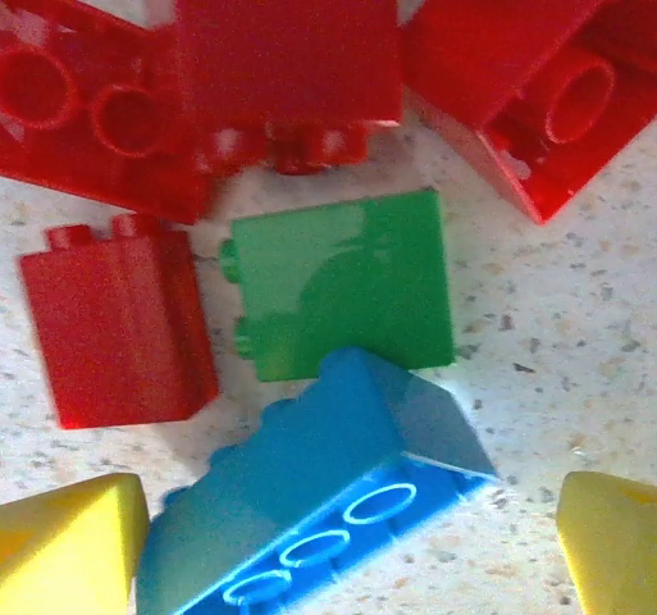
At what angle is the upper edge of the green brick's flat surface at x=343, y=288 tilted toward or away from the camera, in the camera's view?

Toward by 9°

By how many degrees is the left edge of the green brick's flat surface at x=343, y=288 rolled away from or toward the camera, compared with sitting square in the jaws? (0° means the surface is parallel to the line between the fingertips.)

Away by 10°

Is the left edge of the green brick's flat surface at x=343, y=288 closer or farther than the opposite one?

Farther

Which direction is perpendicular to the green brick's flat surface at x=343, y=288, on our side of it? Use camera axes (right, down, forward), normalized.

[-0.22, 0.18, -0.96]

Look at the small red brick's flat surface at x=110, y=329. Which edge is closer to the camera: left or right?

Right

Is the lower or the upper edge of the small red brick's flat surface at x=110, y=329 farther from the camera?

Lower

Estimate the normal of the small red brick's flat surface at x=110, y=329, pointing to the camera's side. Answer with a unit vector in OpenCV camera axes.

[-0.23, 0.18, -0.96]

